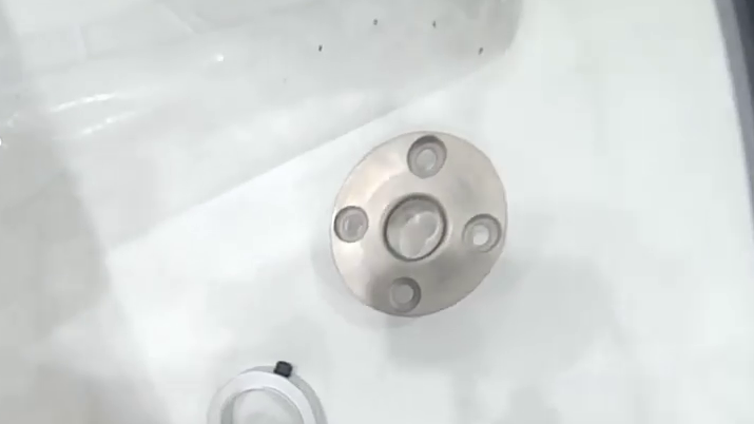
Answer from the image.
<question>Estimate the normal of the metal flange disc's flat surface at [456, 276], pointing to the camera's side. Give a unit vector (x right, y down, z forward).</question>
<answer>x=-0.09, y=-0.08, z=-0.99</answer>
